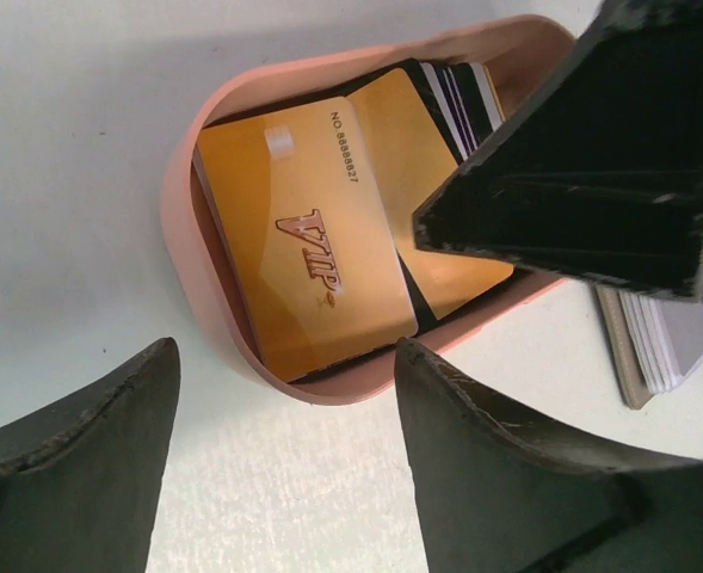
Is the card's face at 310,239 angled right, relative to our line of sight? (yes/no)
Yes.

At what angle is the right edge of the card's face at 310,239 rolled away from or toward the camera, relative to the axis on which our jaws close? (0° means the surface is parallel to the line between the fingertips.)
Away from the camera by 9 degrees.

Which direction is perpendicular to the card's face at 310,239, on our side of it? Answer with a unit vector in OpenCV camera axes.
x=0.26, y=0.04, z=-0.96

